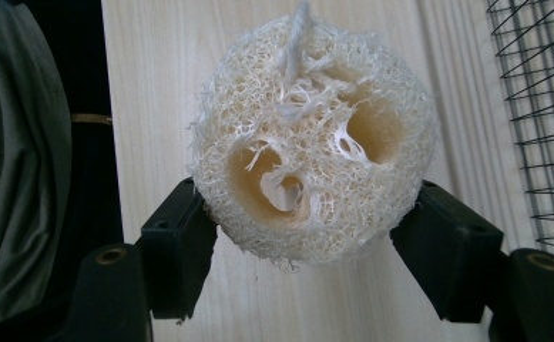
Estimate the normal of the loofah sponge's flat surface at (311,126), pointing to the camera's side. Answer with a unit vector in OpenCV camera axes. x=-0.04, y=0.05, z=-1.00
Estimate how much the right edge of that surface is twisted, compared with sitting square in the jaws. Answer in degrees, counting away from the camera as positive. -3
